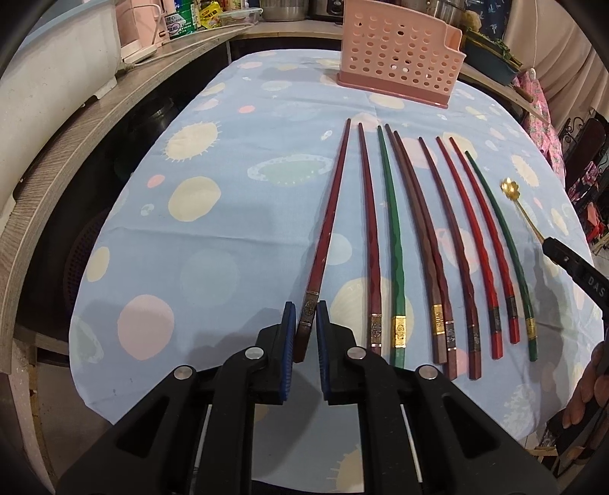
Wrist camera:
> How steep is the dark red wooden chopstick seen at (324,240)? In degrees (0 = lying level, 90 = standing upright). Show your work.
Ends: upper (349,118); lower (296,362)
Axis, lower to upper (right, down, forward): [0.23, -0.86, 0.47]
Up: [0.01, -0.47, -0.88]
Result: 1°.
